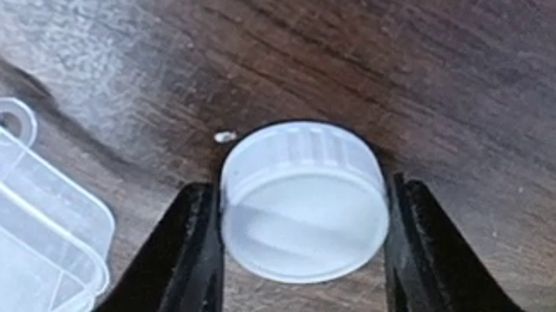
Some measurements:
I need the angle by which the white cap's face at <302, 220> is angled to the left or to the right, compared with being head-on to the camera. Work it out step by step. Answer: Normal (right, down, forward): x=0.01, y=0.56, z=-0.83
Result: Right by 4 degrees.
